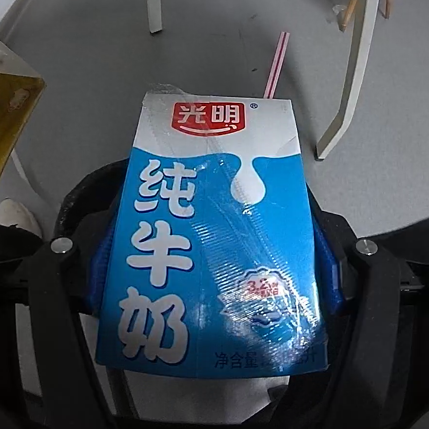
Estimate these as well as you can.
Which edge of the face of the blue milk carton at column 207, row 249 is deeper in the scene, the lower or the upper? upper
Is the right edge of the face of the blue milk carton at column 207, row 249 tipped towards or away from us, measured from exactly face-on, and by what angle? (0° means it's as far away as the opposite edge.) away by 1 deg
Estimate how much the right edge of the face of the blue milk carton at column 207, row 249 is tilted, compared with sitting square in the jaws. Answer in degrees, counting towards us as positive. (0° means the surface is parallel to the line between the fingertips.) -2
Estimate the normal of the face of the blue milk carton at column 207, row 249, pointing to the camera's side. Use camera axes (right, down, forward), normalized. (0.04, -0.46, -0.89)
